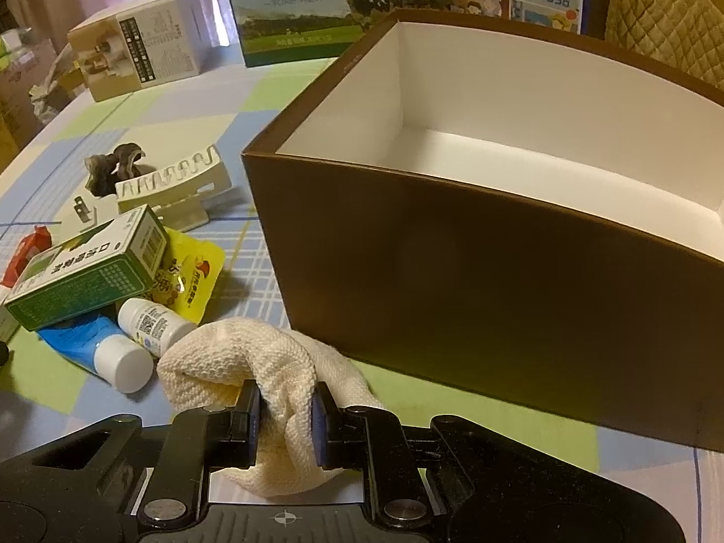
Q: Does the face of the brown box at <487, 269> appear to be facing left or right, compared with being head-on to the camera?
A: left
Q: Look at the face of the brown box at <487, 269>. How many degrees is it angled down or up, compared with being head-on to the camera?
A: 46 degrees down
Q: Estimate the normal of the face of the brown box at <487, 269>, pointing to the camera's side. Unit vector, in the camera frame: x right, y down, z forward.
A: x=-0.32, y=0.72, z=-0.62
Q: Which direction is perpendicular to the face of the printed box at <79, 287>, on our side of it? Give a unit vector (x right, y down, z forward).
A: x=0.13, y=0.56, z=-0.82
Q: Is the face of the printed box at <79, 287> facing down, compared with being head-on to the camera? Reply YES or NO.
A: YES
